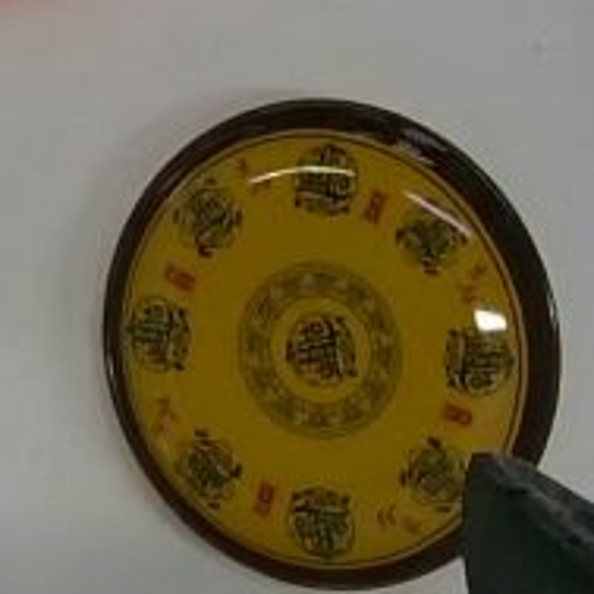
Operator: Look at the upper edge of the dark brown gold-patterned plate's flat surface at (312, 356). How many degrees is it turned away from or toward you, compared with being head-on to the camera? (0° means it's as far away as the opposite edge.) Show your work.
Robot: Normal (right, down, forward): (0.38, -0.16, -0.91)
Result: Away by 7°
